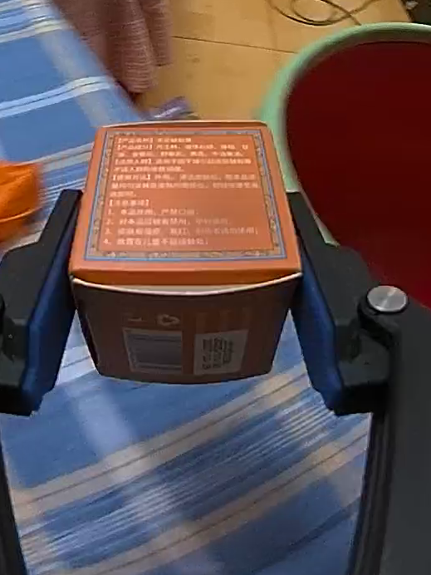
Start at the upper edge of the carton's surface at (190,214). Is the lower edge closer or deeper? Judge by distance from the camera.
closer
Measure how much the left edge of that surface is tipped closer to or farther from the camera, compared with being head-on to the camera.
1° closer to the camera
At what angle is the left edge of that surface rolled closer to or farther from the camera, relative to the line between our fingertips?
0°
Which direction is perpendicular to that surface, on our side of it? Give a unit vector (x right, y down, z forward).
[0.05, -0.57, -0.82]
